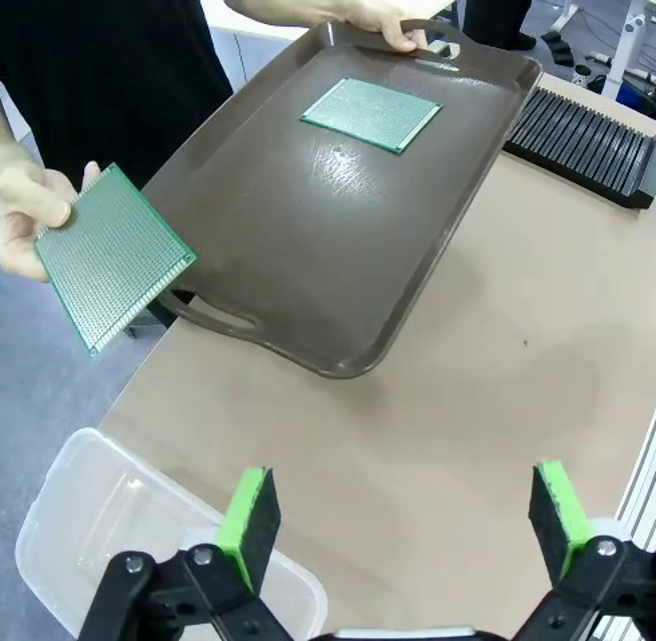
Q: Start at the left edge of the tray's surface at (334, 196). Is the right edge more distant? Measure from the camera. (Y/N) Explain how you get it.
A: Normal (right, down, forward): (-0.19, -0.44, -0.88)
Result: N
